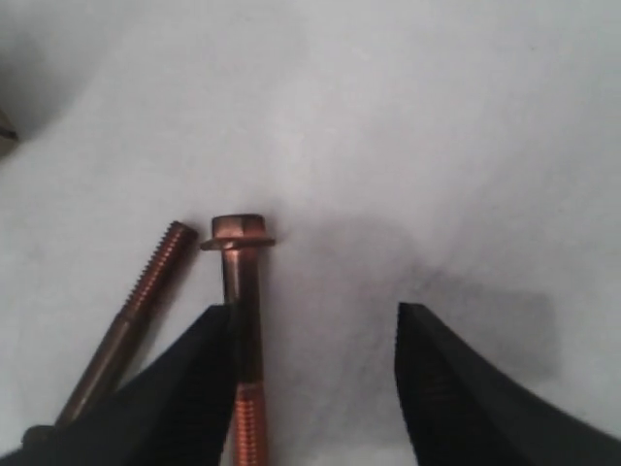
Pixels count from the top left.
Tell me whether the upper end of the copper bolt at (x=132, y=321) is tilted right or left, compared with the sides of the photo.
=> Right.
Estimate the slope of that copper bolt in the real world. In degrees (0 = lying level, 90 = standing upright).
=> 5°.
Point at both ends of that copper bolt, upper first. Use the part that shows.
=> (x=185, y=225) and (x=69, y=433)
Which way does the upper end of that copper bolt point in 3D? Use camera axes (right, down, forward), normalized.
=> (0.44, -0.89, 0.15)
